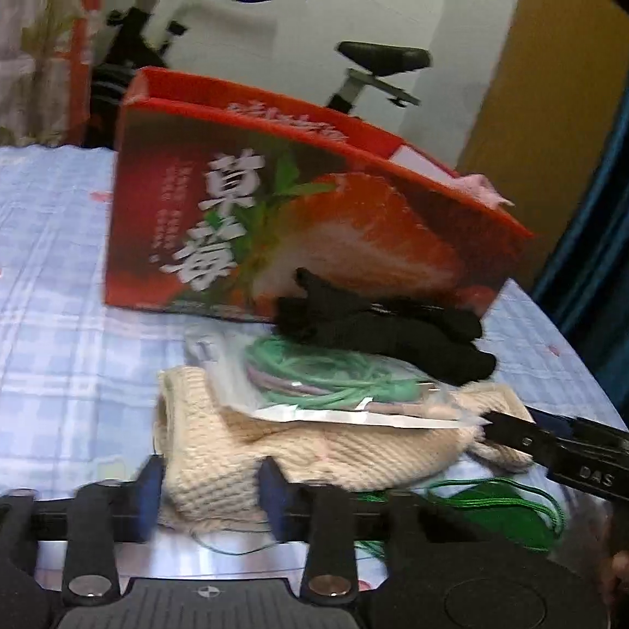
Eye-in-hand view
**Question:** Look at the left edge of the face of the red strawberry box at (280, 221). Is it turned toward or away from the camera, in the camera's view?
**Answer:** Toward.

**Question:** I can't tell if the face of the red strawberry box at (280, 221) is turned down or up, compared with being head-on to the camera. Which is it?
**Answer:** Down.

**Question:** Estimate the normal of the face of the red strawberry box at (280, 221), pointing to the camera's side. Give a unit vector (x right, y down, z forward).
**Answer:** [0.28, 0.63, -0.73]

